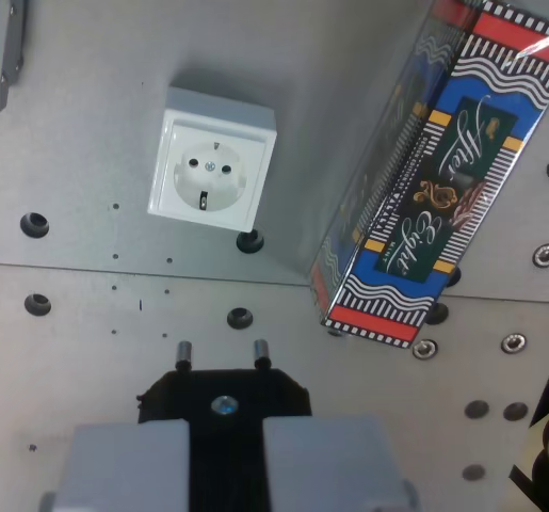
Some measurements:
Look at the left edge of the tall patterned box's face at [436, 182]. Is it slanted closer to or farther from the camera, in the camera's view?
closer
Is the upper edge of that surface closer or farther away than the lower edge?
closer
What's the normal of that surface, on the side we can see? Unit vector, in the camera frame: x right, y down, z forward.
(0.10, 0.43, -0.90)
